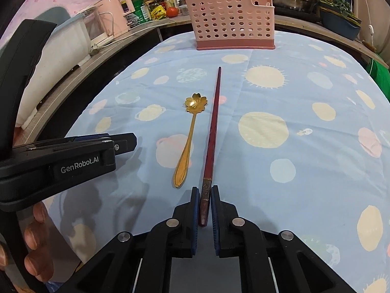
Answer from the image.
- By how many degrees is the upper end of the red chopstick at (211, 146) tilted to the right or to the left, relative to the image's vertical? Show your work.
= Ends: upper (219, 66); lower (201, 226)
Result: to the right by 6°
